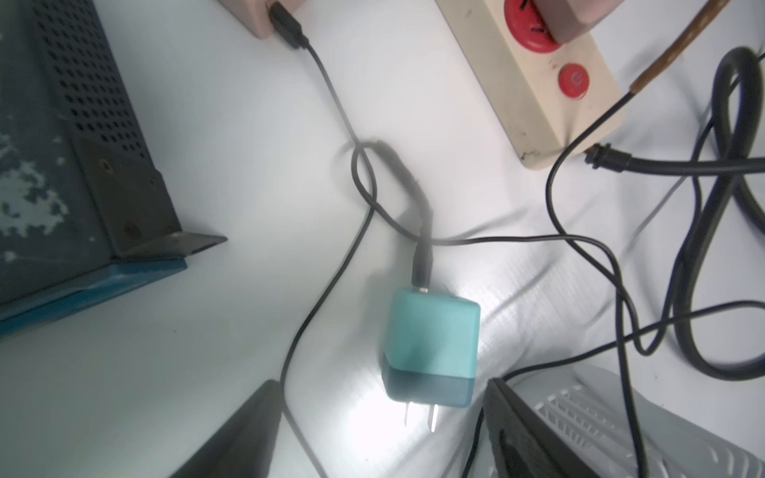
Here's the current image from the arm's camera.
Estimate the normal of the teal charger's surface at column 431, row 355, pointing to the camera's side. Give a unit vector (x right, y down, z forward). [0.13, -0.08, -0.99]
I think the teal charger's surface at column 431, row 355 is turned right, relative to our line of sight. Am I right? Yep.
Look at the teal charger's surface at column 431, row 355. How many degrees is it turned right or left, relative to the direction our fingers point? Right by 9 degrees.
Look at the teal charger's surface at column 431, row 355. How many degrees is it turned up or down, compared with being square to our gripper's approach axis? Up by 32 degrees.
